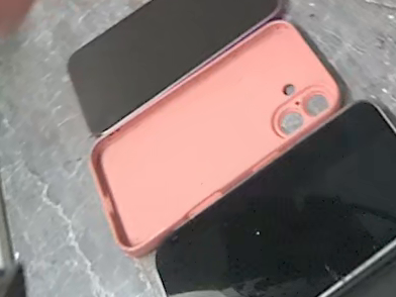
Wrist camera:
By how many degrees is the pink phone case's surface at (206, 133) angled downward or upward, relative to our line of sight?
upward by 28°
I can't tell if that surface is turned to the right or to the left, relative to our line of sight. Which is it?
to the left
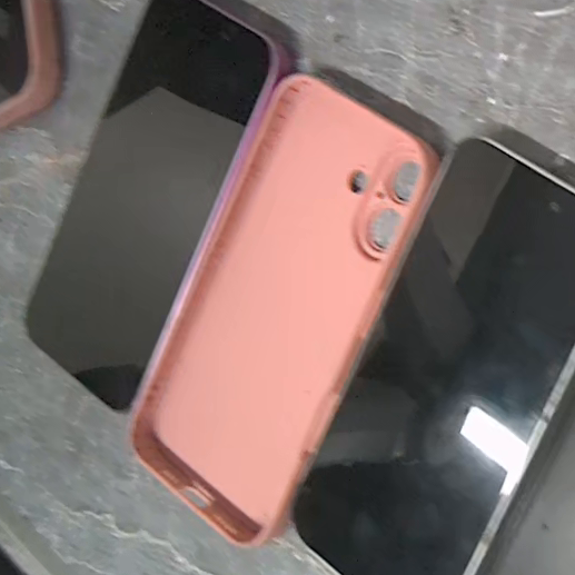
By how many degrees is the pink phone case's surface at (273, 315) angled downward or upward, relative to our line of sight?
upward by 1°
